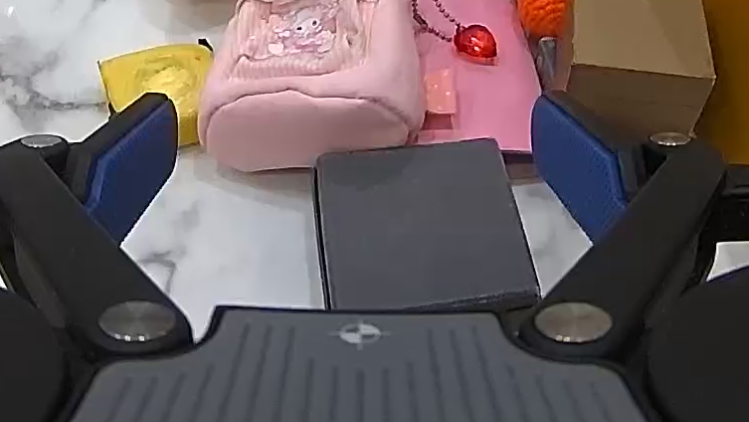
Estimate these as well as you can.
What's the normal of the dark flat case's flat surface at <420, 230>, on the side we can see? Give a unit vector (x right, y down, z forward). (0.03, -0.55, -0.84)
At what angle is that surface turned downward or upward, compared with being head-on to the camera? Upward by 32°.
